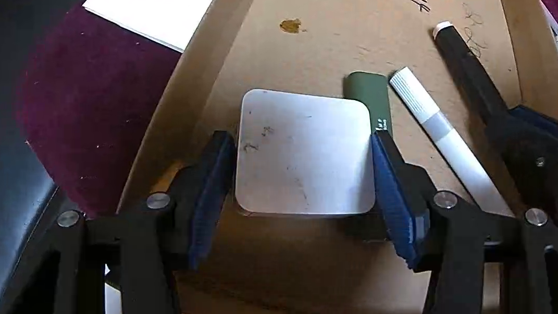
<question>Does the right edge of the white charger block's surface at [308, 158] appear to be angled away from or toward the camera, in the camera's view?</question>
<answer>Away</answer>
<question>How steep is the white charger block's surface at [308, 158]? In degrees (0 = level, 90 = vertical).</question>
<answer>7°</answer>
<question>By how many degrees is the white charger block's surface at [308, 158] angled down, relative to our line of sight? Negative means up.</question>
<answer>-9</answer>
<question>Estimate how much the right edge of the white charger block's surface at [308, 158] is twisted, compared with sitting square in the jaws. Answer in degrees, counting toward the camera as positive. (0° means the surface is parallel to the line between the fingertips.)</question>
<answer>-13</answer>
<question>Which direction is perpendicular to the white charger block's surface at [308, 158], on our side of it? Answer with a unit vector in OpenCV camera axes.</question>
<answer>[0.17, -0.15, -0.97]</answer>
